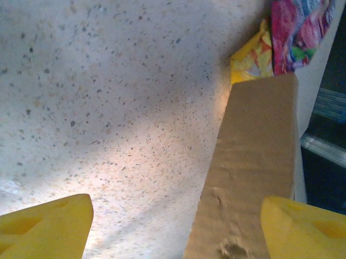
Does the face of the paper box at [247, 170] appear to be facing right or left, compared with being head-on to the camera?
left

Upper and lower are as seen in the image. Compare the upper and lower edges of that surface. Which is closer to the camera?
lower

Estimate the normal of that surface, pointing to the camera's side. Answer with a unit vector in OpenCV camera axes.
x=-0.54, y=-0.51, z=-0.66

